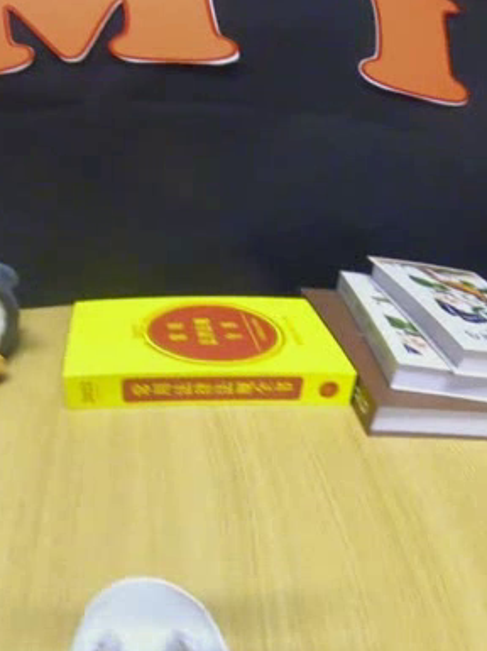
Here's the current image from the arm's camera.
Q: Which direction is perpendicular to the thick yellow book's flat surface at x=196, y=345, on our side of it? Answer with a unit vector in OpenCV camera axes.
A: (0.07, -0.88, -0.46)
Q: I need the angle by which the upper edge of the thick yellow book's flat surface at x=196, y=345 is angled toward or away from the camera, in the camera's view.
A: away by 60 degrees
